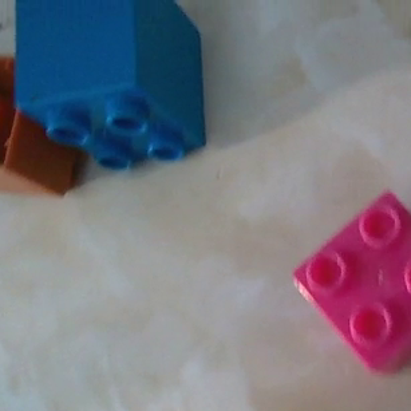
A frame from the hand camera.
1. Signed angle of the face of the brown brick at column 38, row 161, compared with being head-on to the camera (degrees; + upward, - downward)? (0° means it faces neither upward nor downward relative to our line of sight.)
-6
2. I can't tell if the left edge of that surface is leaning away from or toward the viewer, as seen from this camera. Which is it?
toward
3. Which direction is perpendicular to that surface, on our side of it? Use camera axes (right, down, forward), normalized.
x=0.86, y=0.12, z=-0.49
